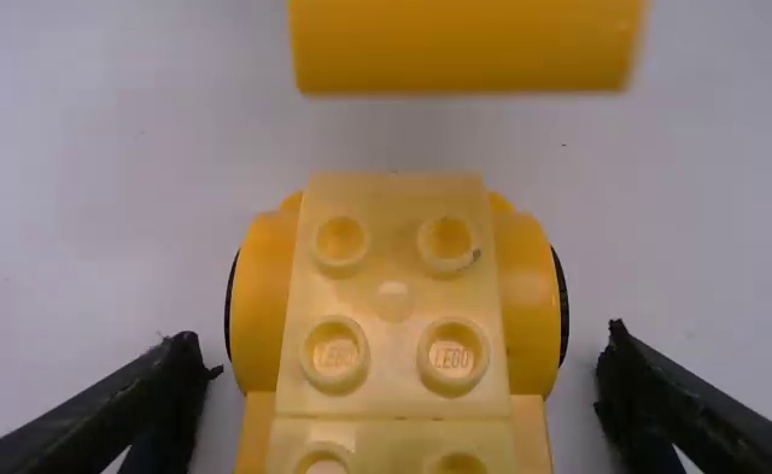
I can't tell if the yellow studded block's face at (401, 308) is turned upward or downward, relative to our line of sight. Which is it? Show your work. Normal (right, down, forward): x=-0.03, y=-0.43, z=-0.90
Result: up
